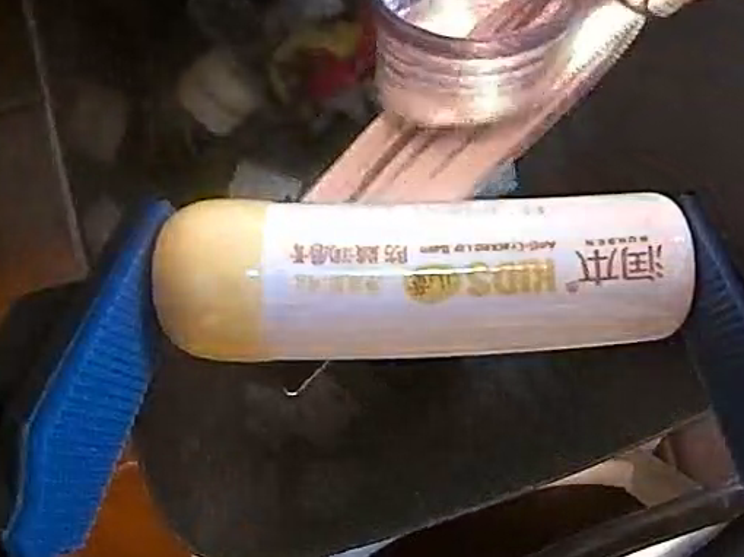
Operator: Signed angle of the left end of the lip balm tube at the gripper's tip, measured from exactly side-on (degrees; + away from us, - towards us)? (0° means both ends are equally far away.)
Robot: -7
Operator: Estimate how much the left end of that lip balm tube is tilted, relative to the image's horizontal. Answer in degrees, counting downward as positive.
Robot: 2
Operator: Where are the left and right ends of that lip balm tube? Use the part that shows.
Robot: 152,283 and 695,268
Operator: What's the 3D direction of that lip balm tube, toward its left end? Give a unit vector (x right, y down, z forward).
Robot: [-1.00, 0.02, -0.06]
